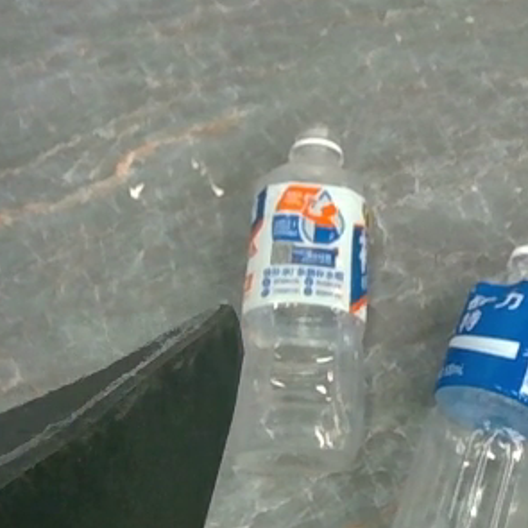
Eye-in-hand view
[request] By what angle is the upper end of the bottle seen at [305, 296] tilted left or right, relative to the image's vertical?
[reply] Right by 5°.
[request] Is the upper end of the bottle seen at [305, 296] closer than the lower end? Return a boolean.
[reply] False
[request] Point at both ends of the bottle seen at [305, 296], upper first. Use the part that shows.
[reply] [319, 127] and [290, 471]
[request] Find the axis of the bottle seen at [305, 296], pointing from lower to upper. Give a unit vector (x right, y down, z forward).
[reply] x=0.10, y=-0.91, z=0.40
